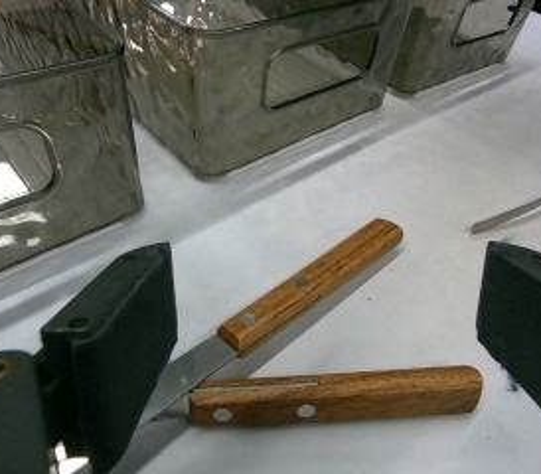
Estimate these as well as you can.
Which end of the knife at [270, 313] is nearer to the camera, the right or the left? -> left
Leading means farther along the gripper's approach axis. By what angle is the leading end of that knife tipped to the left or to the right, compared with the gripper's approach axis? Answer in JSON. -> {"direction": "right", "degrees": 48}
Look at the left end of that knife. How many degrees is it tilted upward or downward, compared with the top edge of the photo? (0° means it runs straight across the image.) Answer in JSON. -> {"direction": "down", "degrees": 36}
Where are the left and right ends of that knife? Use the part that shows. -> [131, 412] and [396, 223]
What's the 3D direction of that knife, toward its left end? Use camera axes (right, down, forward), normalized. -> x=-0.75, y=0.44, z=-0.50
